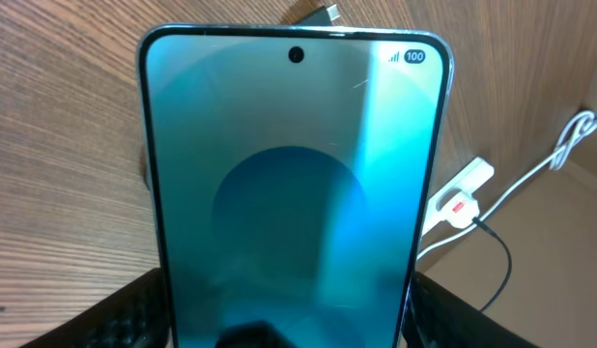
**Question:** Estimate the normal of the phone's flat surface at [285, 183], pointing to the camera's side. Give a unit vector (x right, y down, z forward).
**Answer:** x=0.04, y=0.35, z=-0.94

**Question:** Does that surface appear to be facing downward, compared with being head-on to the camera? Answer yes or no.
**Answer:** yes

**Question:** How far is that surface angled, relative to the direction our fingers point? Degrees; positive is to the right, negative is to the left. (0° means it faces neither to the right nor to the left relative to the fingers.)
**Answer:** 1

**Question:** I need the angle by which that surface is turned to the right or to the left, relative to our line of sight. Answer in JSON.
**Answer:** {"direction": "none", "degrees": 0}

